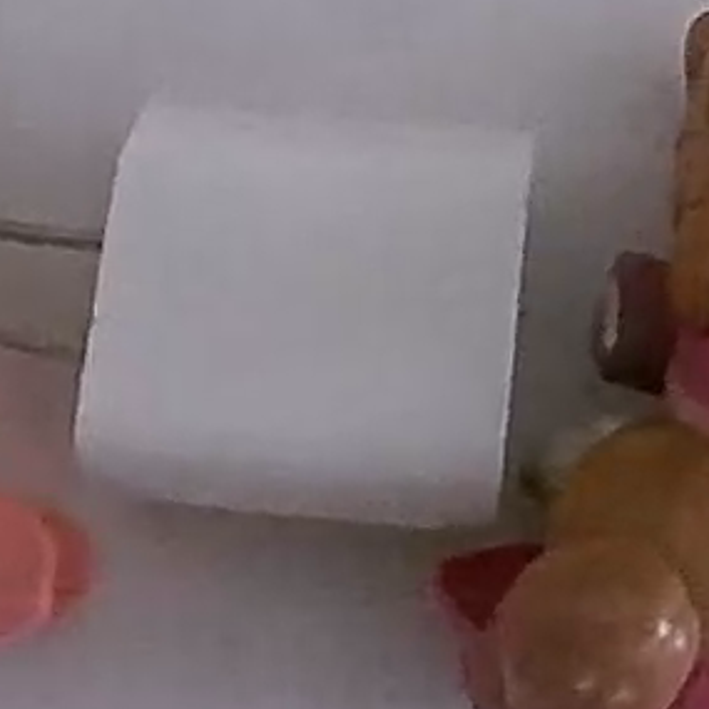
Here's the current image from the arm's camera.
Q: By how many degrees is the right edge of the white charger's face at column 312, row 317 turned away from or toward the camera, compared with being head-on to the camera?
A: 4 degrees toward the camera
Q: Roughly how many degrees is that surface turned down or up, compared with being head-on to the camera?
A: 8 degrees up
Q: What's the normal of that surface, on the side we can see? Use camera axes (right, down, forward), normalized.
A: [-0.04, -0.11, -0.99]
